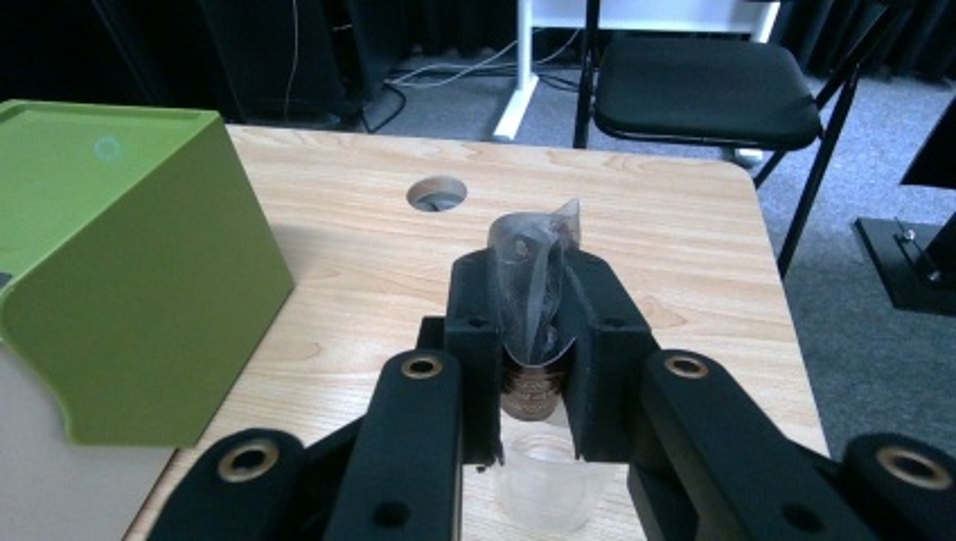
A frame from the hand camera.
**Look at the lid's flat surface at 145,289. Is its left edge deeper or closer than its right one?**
Closer

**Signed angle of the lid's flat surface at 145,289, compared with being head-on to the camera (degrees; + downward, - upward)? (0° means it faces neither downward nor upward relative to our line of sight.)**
10

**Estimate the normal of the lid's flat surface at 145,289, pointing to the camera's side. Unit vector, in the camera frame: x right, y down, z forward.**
(0.98, 0.10, -0.16)

